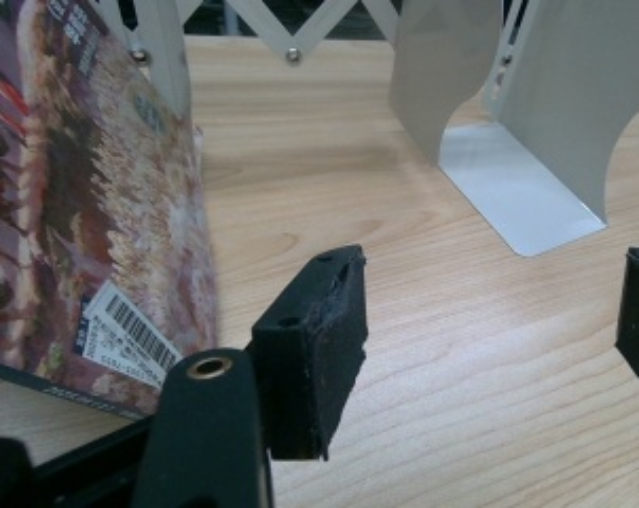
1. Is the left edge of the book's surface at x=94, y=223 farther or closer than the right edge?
closer
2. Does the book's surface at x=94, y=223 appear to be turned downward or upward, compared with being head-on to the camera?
up
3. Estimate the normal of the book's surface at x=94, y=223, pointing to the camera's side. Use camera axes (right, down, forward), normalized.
(0.90, -0.39, -0.20)
